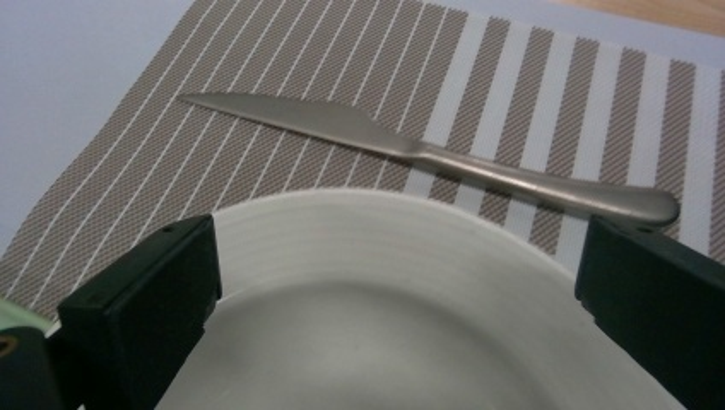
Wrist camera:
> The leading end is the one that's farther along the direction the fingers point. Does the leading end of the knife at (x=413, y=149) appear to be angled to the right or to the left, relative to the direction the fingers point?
left
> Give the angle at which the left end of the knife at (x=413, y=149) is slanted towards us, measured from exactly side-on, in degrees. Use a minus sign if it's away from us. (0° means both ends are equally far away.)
-8
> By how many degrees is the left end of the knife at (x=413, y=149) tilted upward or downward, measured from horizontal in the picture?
up by 16 degrees
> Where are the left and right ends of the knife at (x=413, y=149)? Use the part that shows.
(x=182, y=82) and (x=673, y=226)
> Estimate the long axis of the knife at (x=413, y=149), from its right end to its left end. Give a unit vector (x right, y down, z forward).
[-0.93, -0.31, 0.18]
